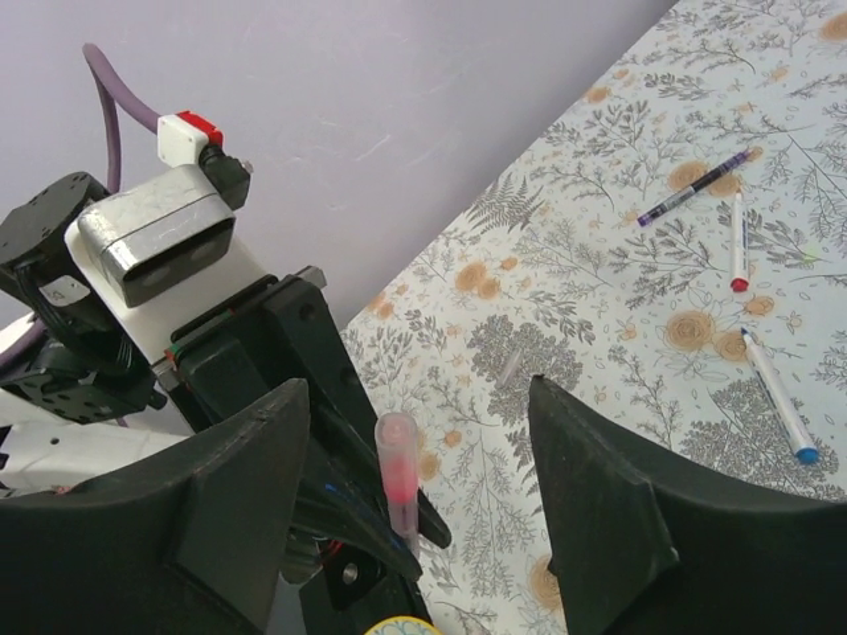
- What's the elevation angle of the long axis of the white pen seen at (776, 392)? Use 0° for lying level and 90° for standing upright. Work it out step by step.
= Ends: lower (812, 462); upper (743, 328)
Axis, upper to lower (right, down, forward): [0.01, 0.76, -0.64]
Up: [-0.60, -0.50, -0.62]
Result: 1 degree
